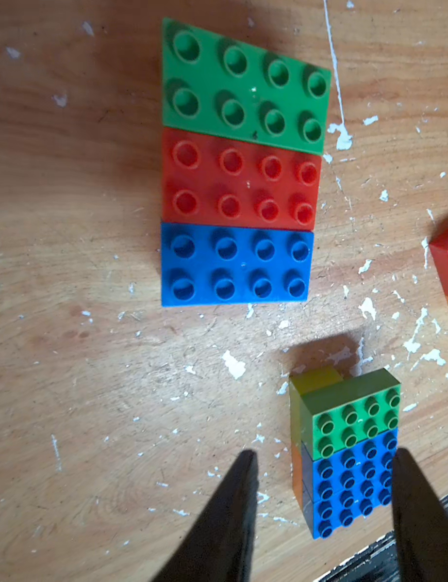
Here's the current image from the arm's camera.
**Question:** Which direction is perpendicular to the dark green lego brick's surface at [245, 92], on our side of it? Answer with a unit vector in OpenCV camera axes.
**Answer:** x=0.18, y=0.33, z=-0.93

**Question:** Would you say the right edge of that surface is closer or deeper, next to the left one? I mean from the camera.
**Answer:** deeper

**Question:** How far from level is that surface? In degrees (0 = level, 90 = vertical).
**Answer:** 0°

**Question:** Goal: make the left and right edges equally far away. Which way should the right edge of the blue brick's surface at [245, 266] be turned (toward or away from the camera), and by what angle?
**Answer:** turn it 13° toward the camera

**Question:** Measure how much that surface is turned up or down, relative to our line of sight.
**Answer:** 15° down

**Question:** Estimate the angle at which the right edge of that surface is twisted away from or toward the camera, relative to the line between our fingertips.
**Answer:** 26° away

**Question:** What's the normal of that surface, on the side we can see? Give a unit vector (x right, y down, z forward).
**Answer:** x=0.17, y=0.31, z=-0.93

